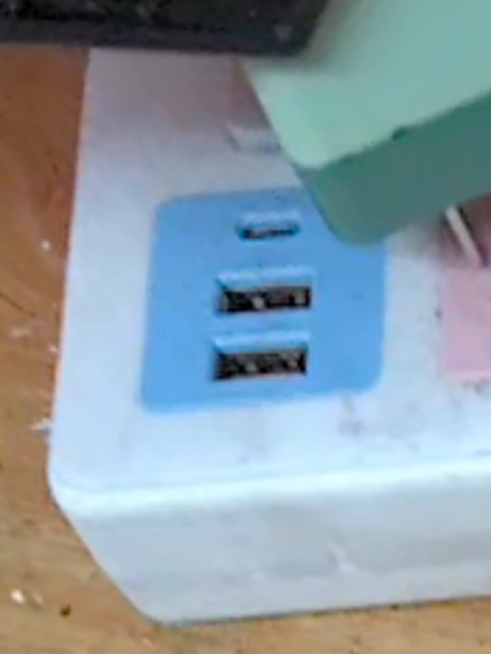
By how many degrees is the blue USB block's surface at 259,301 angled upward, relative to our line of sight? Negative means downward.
42

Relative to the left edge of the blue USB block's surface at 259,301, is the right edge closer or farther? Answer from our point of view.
closer

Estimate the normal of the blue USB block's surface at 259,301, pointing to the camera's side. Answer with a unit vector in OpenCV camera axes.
[-0.35, -0.62, -0.70]

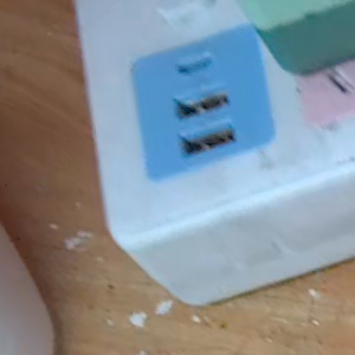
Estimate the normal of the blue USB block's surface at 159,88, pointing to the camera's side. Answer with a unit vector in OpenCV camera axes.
[-0.53, -0.55, -0.64]

